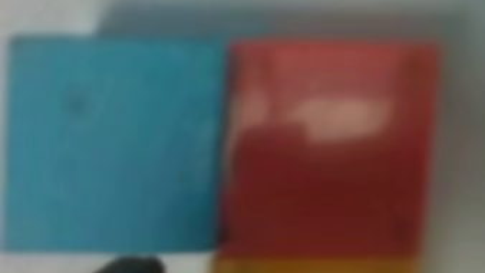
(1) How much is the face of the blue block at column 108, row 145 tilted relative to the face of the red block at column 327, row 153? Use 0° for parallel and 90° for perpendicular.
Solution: 2°.
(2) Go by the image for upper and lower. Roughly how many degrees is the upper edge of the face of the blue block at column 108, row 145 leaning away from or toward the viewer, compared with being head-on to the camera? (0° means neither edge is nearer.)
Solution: Toward by 5°.
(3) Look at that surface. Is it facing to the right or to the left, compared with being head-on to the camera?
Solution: Left.
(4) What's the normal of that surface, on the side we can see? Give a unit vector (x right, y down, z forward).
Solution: [-0.13, 0.08, -0.99]
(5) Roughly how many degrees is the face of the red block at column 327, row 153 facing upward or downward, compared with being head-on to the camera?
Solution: Down by 7°.
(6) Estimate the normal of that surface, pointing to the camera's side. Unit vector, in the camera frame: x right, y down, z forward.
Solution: [-0.16, 0.10, -0.98]
